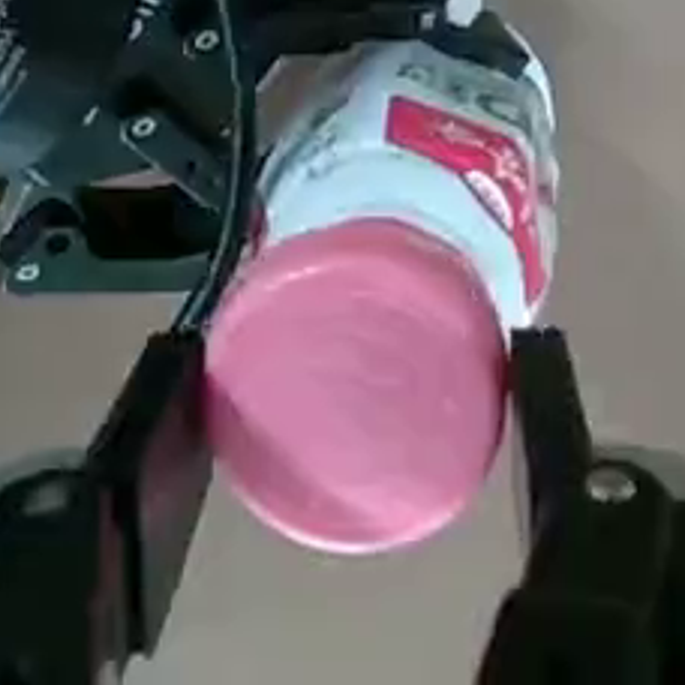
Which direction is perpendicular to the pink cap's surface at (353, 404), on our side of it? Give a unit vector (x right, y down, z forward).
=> x=-0.11, y=0.27, z=-0.96
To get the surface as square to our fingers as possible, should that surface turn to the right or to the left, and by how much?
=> turn it 2° to the right
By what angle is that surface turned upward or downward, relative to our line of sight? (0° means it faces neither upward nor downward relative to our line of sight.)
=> 19° downward
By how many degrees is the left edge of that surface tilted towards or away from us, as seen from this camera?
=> 6° away from us
